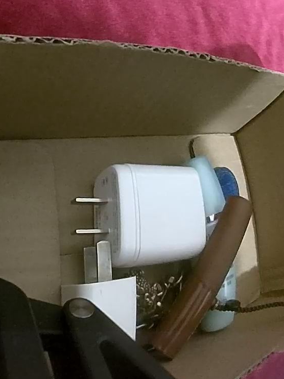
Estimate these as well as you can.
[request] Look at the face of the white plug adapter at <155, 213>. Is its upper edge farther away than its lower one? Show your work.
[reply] Normal (right, down, forward): (0.53, -0.27, -0.81)
Result: Yes
